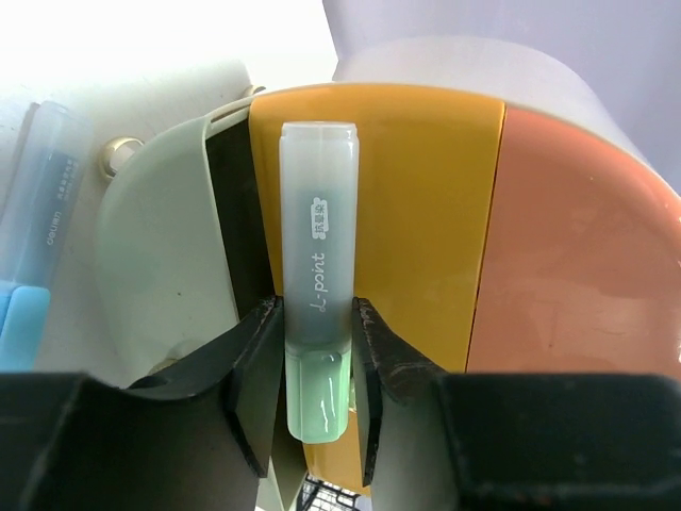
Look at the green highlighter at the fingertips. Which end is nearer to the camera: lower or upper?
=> upper
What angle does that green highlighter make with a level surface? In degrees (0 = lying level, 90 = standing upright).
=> 2 degrees
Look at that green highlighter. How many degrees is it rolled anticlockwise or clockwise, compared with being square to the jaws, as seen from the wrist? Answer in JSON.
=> {"direction": "clockwise", "degrees": 2}
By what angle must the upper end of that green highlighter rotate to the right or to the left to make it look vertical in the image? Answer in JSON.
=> {"turn": "left", "degrees": 1}
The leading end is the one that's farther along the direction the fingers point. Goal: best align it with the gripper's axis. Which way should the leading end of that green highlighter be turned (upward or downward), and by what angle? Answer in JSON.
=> {"turn": "down", "degrees": 64}
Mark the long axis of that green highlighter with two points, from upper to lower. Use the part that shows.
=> 319,121 and 317,443
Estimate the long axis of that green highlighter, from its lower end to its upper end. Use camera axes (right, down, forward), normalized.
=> x=0.03, y=-0.92, z=-0.40
